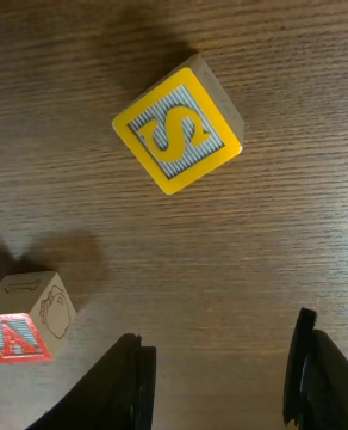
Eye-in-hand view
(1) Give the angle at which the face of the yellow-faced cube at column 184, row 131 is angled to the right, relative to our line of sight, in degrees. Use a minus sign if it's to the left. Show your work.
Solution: Normal (right, down, forward): [-0.17, 0.47, -0.86]
Result: -9
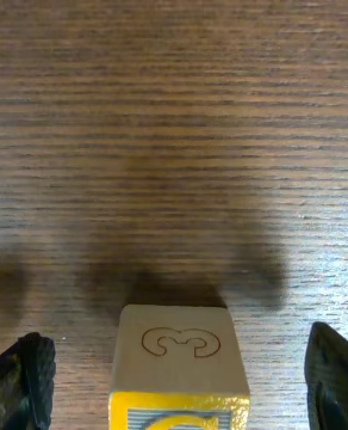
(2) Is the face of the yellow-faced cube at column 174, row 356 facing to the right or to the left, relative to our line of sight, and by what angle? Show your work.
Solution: Normal (right, down, forward): [0.05, -0.91, -0.41]
Result: right by 4 degrees
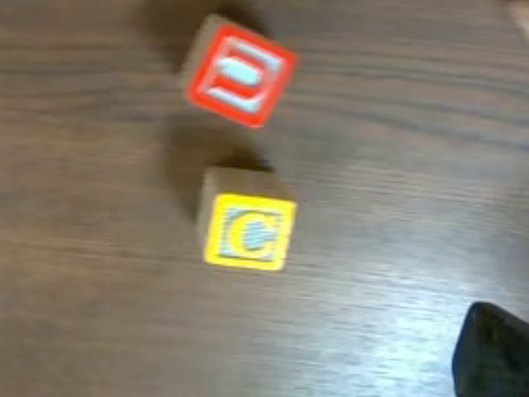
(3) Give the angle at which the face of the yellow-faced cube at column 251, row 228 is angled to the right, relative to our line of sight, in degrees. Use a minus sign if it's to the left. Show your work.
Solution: Normal (right, down, forward): [0.17, 0.38, -0.91]
Result: 9
